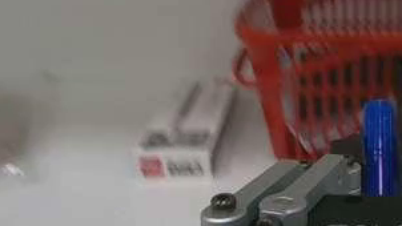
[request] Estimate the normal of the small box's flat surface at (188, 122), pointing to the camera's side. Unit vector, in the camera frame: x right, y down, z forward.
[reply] x=-0.10, y=-0.89, z=-0.44
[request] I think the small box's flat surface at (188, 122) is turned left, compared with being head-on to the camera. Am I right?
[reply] Yep
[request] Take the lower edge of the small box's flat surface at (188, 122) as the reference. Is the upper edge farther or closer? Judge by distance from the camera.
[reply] Farther
